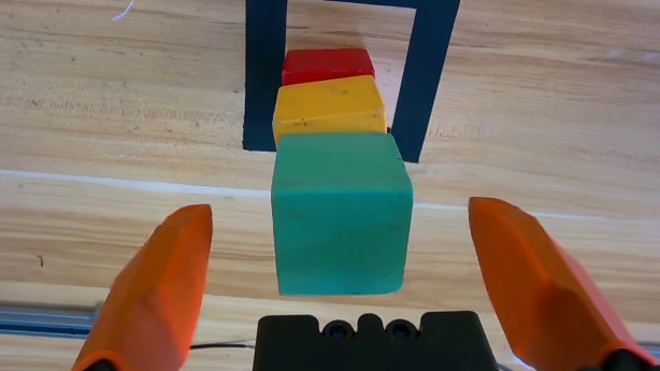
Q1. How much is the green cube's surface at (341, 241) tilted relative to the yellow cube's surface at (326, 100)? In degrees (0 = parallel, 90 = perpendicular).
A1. 78 deg

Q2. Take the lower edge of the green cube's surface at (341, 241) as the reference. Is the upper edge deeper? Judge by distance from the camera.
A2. no

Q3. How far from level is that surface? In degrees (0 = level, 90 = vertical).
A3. 5 deg

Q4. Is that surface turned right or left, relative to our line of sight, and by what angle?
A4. 3 deg right

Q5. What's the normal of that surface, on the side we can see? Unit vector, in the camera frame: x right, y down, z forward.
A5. (0.03, 0.42, -0.90)

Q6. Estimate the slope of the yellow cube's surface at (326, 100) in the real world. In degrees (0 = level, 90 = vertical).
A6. 84 deg

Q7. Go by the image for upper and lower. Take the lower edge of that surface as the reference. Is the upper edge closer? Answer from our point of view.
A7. no

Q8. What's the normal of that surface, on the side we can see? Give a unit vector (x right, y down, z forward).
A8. (-0.10, -0.79, -0.60)

